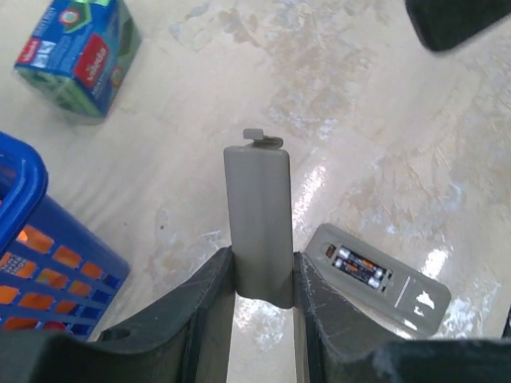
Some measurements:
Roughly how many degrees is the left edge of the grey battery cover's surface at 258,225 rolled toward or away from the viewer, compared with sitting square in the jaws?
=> 25° away
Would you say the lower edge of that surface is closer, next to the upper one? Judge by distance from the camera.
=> no
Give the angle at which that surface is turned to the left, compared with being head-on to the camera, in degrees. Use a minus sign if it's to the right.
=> 30
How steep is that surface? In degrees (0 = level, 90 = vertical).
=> 44°
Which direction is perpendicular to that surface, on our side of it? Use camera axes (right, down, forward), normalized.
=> x=-0.47, y=0.27, z=-0.84
